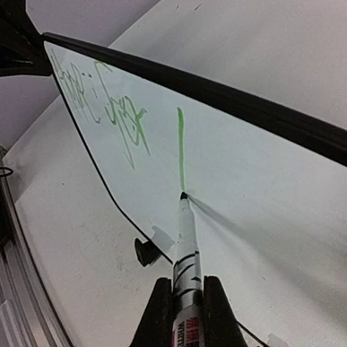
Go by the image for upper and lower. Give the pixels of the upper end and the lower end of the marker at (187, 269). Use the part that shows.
(186, 192) and (187, 346)
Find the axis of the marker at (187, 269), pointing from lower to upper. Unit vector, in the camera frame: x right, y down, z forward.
[0.04, -0.39, 0.92]
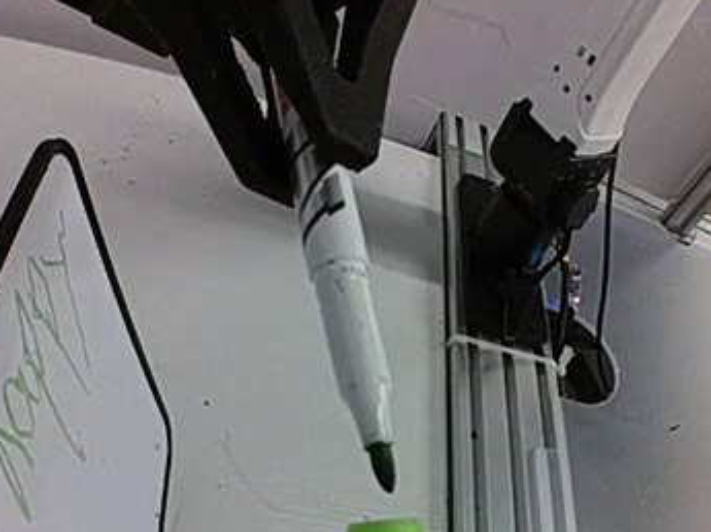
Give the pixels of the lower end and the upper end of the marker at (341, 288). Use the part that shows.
(392, 491) and (293, 84)
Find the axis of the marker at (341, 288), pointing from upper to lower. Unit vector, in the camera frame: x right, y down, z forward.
[0.22, 0.86, -0.45]
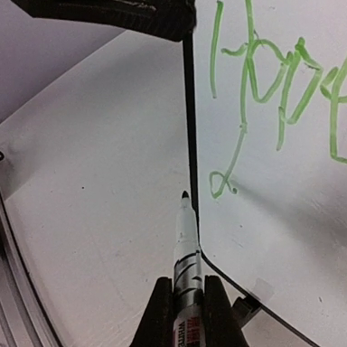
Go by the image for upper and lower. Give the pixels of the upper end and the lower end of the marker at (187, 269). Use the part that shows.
(186, 191) and (188, 346)
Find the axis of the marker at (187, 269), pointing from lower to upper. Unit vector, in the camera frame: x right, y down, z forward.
[0.03, -0.54, 0.84]
